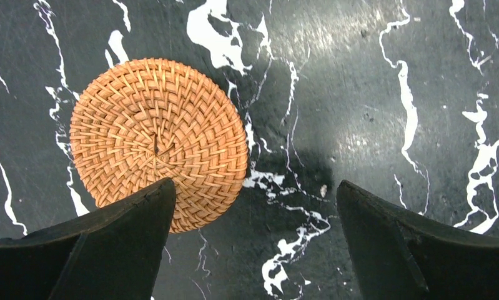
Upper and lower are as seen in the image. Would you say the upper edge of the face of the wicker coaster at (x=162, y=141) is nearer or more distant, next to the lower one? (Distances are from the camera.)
nearer
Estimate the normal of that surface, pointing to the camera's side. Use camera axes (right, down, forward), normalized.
(-0.06, 0.22, -0.97)
